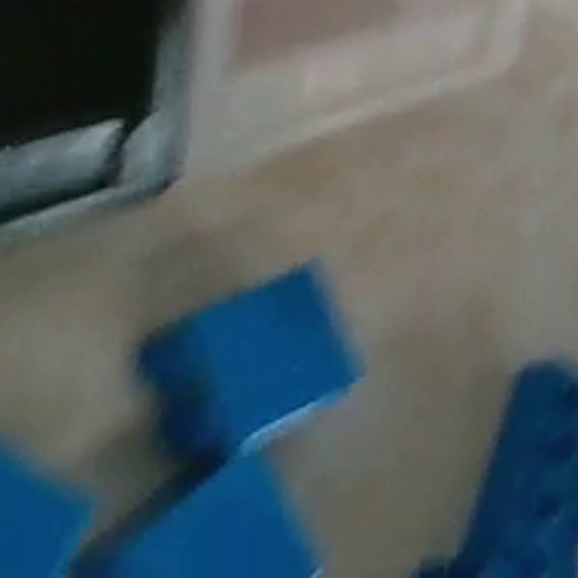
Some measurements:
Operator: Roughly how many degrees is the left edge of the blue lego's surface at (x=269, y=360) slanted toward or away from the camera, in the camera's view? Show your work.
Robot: Normal (right, down, forward): x=0.45, y=-0.21, z=-0.87
Result: toward by 27 degrees
